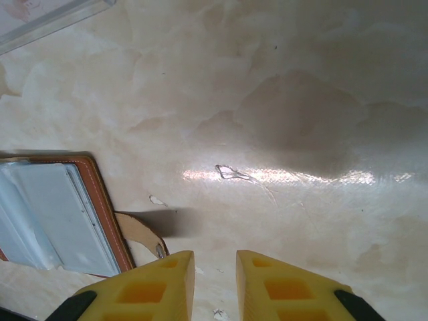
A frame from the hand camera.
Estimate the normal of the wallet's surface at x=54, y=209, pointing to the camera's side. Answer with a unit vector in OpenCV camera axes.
[-0.29, 0.44, -0.85]
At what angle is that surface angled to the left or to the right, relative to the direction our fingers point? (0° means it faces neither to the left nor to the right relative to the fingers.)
17 degrees left
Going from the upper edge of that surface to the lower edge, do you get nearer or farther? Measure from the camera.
Farther
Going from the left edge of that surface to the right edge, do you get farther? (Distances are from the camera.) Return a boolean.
False
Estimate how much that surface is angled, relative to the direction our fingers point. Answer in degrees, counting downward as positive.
2
